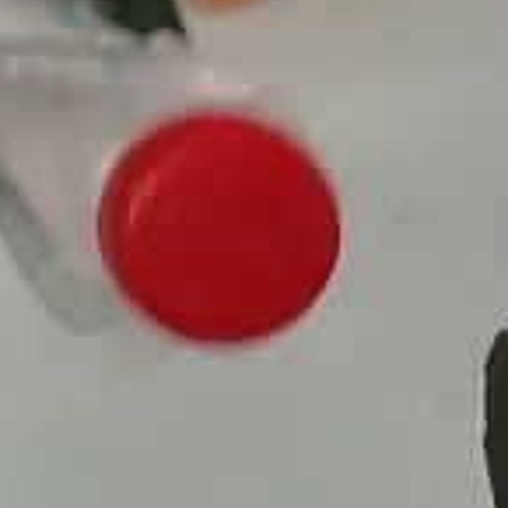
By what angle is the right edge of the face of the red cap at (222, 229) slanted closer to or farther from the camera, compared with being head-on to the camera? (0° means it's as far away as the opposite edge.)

farther by 13°

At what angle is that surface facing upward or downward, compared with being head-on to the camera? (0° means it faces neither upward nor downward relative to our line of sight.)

down by 4°

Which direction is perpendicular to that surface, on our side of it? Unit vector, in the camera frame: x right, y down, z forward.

[0.25, 0.09, -0.97]

